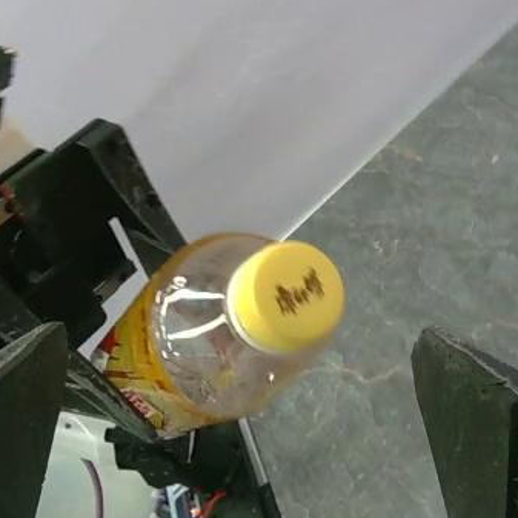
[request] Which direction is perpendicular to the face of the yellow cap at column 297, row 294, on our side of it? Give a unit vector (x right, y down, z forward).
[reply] [0.40, -0.17, -0.90]
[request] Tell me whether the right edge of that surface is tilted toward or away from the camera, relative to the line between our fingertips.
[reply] away
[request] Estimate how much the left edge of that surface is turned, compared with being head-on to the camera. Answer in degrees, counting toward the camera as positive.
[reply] 28
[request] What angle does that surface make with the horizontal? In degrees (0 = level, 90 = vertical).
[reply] 70°
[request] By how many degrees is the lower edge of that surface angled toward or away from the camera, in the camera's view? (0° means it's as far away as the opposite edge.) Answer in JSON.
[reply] {"direction": "toward", "degrees": 7}
